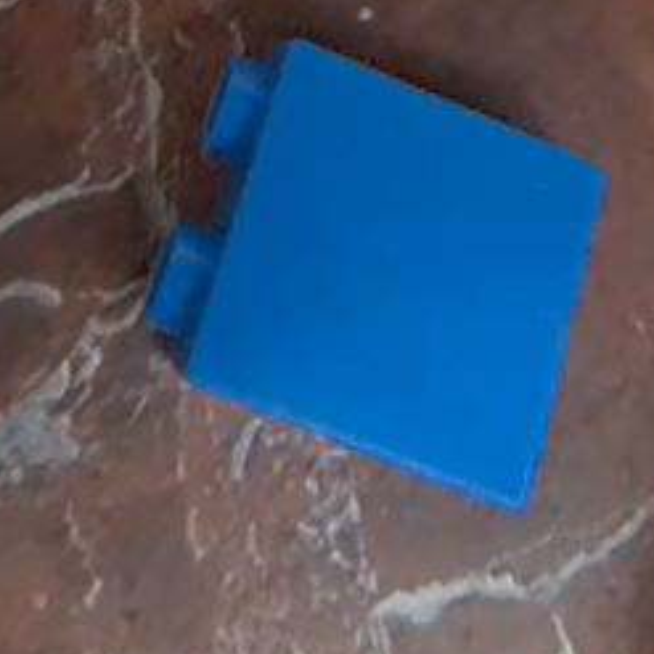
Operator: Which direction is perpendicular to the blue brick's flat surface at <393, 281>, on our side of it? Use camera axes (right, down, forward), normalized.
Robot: [0.20, 0.11, -0.97]
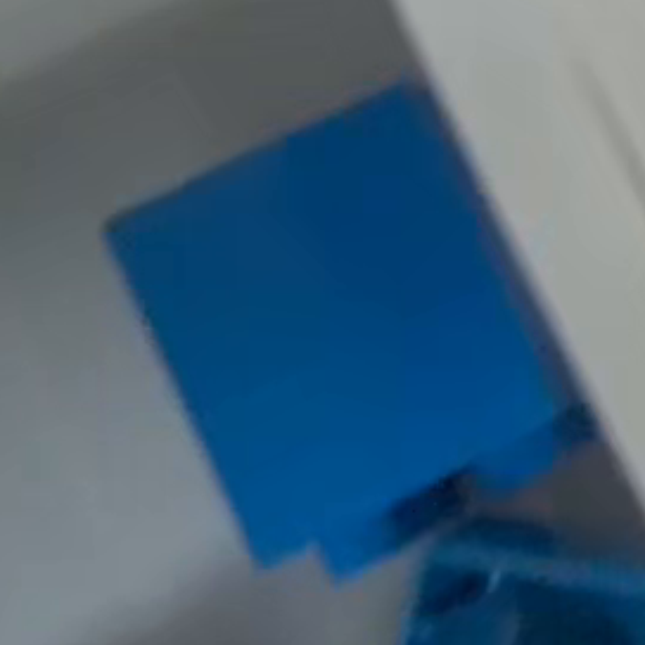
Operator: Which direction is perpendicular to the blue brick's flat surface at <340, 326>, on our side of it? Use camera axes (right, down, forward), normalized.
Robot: [-0.37, 0.05, -0.93]
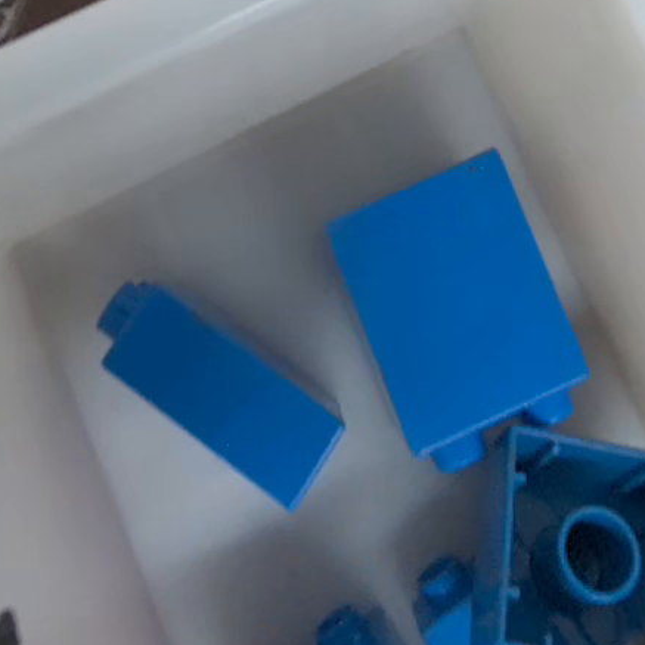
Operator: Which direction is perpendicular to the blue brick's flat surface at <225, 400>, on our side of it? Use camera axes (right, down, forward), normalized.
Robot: [-0.07, 0.05, -1.00]
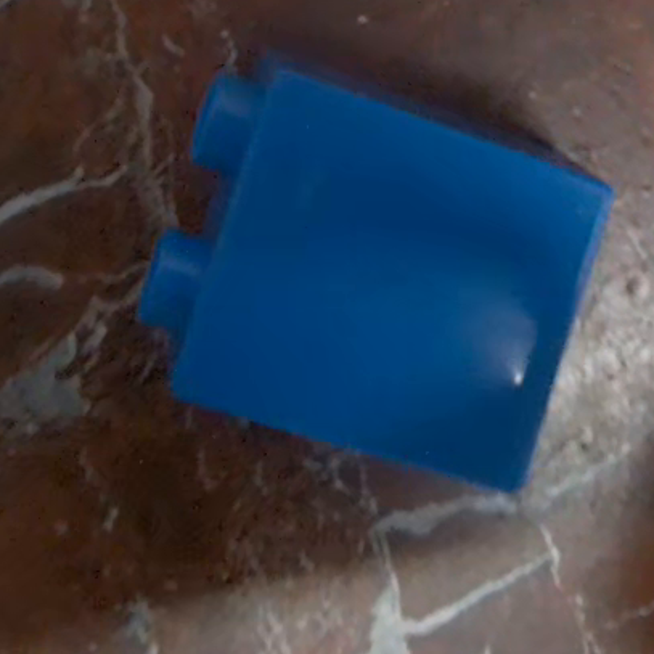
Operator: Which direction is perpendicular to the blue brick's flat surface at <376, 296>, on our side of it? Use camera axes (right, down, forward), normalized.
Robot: [0.14, 0.35, -0.93]
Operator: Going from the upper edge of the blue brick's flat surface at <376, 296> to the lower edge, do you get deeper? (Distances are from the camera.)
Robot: yes
